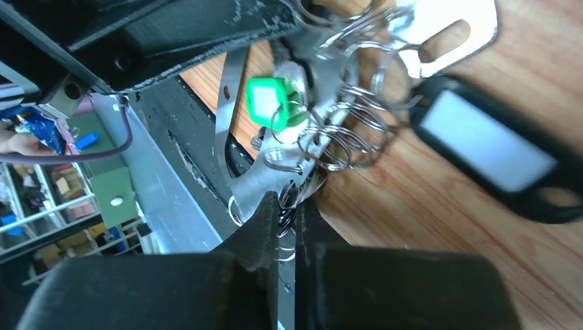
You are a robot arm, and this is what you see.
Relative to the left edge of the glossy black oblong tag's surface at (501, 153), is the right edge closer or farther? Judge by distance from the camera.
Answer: closer
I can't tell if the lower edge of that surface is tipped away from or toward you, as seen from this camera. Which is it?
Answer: away from me
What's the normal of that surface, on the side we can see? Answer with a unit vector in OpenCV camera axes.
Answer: (-0.73, 0.36, -0.59)
